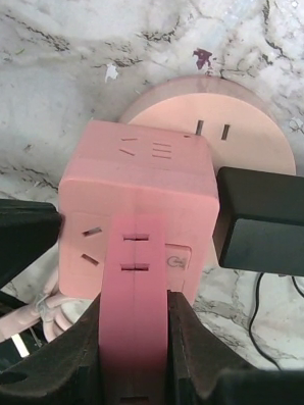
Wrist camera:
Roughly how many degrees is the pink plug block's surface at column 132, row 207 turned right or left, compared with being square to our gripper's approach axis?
left by 4 degrees

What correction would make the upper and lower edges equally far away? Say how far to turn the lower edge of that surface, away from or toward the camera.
turn it toward the camera by 29 degrees

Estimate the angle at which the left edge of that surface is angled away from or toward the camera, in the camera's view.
away by 8 degrees

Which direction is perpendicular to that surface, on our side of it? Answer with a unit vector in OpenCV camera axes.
(-0.09, 0.47, -0.88)

